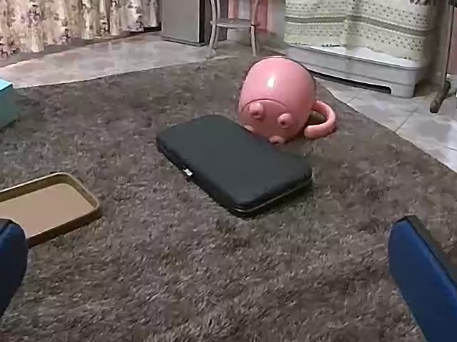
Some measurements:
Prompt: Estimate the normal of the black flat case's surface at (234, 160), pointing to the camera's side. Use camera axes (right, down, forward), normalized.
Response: (-0.05, -0.83, -0.55)

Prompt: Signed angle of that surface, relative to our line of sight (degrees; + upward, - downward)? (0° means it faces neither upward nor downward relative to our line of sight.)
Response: 58

